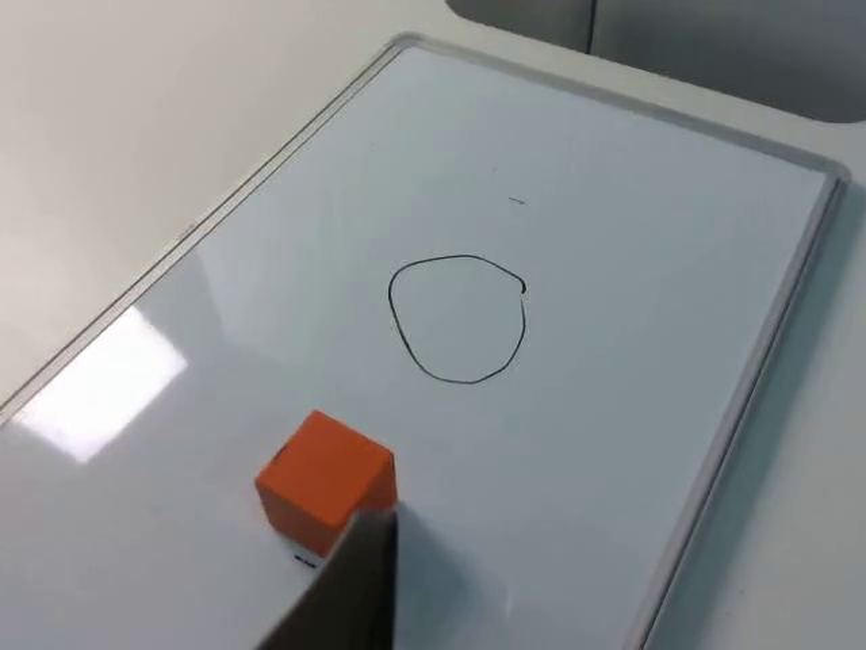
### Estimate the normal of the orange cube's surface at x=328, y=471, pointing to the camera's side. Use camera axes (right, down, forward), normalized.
[-0.02, -0.65, -0.76]

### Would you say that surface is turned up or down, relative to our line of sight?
Up

